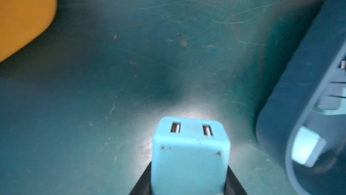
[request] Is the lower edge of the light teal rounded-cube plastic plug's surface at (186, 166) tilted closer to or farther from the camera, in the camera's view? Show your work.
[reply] Normal (right, down, forward): (-0.06, 0.14, -0.99)
Result: Farther.
